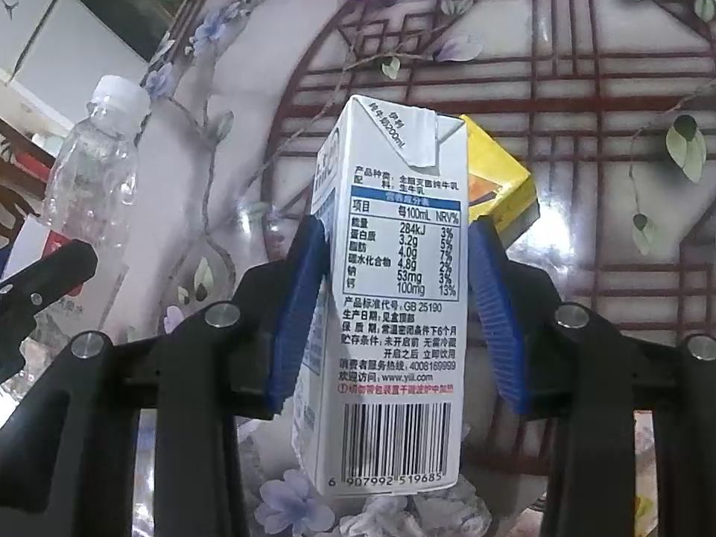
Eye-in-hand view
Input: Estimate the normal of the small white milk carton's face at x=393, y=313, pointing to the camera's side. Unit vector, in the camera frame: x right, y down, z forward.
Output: (0.25, -0.11, -0.96)
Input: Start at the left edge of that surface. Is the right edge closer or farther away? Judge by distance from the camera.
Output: Farther away
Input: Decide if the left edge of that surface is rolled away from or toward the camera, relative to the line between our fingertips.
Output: Toward
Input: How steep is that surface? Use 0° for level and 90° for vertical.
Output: 40°
